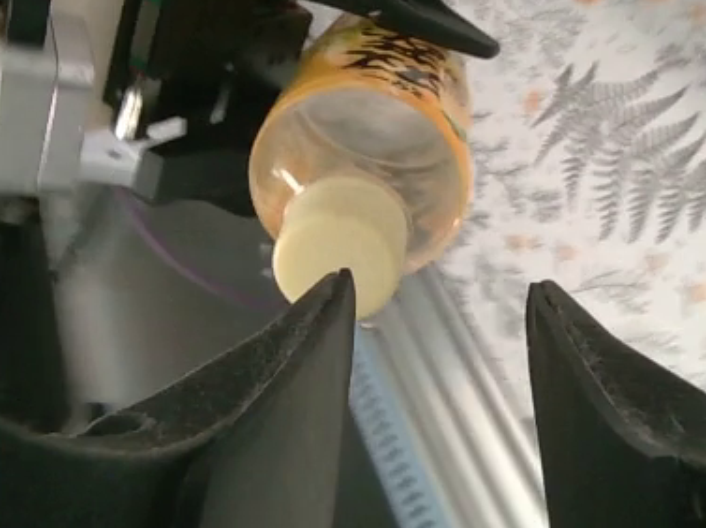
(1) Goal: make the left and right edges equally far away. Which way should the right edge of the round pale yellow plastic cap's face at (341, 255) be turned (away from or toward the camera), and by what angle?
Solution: Turn it 8 degrees away from the camera
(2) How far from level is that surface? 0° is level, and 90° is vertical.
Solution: 54 degrees
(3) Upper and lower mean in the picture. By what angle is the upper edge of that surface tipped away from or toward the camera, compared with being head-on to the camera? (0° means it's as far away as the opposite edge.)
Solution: 27 degrees toward the camera
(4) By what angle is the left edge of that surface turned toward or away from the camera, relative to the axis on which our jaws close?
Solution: 1 degree toward the camera
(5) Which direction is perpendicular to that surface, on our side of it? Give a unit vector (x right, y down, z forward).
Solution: (-0.11, 0.46, -0.88)
